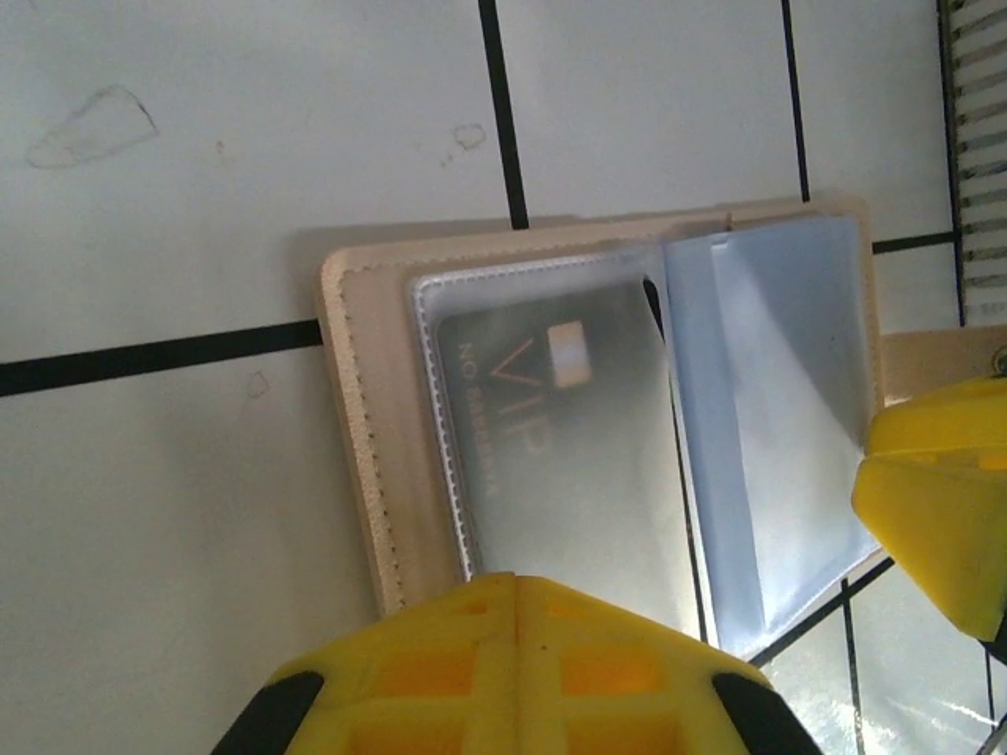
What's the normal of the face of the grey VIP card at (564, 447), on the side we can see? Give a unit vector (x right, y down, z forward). x=0.56, y=-0.02, z=-0.83
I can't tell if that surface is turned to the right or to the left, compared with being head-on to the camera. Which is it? Right.
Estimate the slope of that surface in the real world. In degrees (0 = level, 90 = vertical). 1°.
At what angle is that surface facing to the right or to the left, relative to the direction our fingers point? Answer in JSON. {"direction": "right", "degrees": 37}
